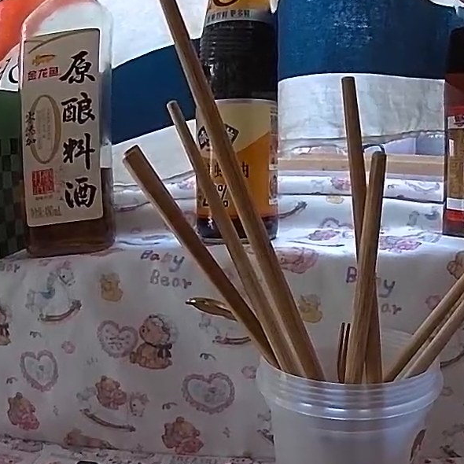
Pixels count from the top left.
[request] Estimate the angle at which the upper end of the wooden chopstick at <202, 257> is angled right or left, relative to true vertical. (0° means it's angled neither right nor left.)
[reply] 33 deg left
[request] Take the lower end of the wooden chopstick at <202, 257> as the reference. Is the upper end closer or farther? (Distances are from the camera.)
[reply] closer
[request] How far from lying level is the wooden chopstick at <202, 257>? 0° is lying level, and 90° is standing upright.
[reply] 57 deg
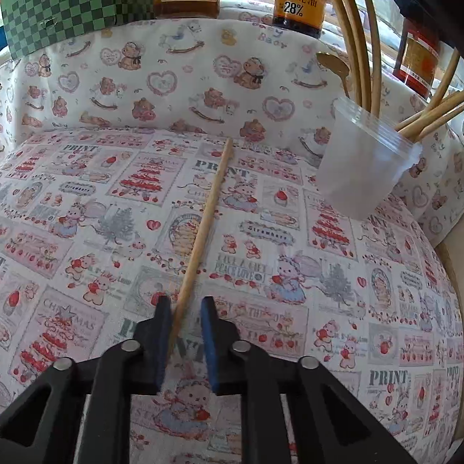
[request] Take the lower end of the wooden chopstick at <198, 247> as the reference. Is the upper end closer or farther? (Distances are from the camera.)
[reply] farther
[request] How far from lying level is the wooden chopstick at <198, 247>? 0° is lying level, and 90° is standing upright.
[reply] 1 deg
